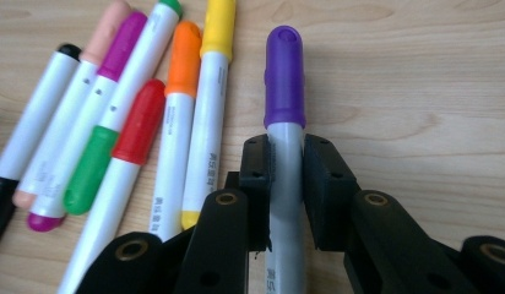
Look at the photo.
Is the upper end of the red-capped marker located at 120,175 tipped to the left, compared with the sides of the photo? No
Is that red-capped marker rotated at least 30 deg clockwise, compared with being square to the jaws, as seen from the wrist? No
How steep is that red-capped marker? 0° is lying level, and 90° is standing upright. 0 deg
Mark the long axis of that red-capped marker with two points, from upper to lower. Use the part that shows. 160,80 and 73,291
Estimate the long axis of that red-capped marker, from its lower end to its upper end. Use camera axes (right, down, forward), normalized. [0.31, -0.94, 0.17]
